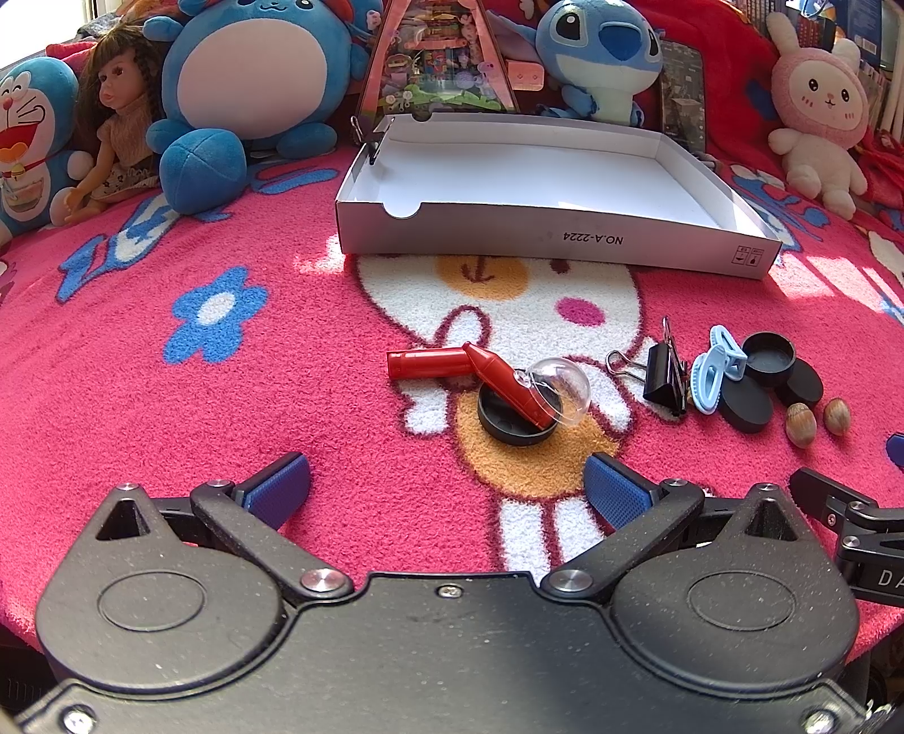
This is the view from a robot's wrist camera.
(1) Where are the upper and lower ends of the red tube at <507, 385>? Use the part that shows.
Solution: <465, 342> and <548, 427>
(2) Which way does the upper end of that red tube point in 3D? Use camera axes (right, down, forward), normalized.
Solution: x=-0.67, y=-0.70, z=0.24
